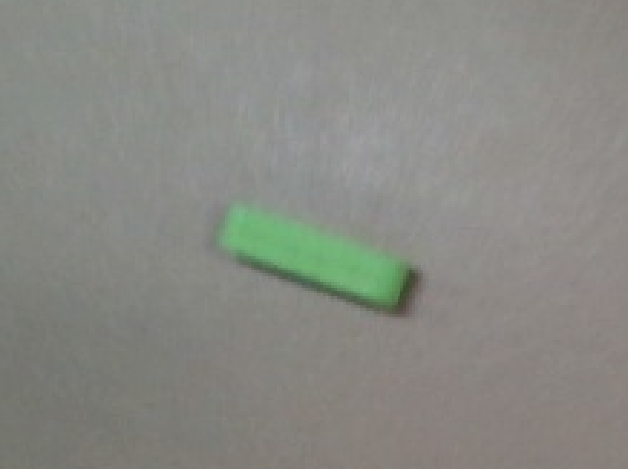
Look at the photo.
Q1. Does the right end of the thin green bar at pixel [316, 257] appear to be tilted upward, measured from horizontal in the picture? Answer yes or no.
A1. No.

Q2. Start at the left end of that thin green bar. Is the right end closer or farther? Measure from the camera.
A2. Closer.

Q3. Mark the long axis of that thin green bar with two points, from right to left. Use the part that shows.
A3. [406, 288] and [222, 225]

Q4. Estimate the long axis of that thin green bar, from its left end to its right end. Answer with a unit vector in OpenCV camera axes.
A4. [0.88, 0.29, -0.37]

